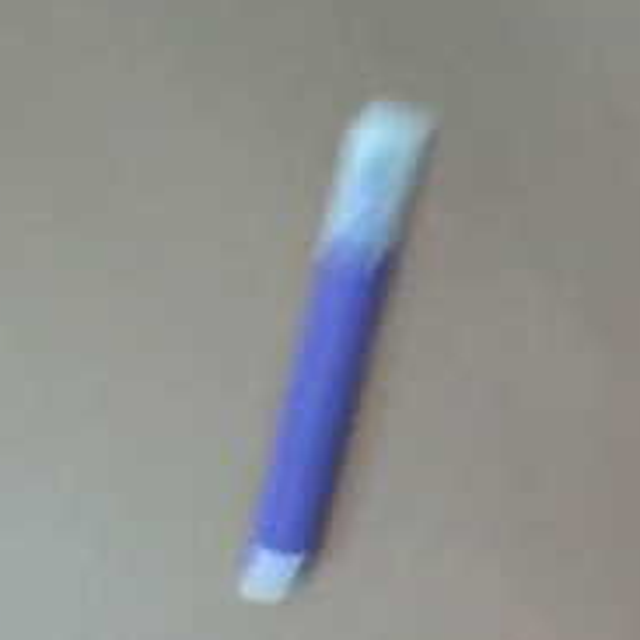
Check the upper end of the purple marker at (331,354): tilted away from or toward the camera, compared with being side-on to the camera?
toward

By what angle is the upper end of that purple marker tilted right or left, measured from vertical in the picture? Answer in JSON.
{"direction": "right", "degrees": 14}

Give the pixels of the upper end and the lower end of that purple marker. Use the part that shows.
(394,100) and (269,605)

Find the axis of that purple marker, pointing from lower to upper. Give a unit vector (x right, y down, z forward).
[0.24, -0.94, -0.24]

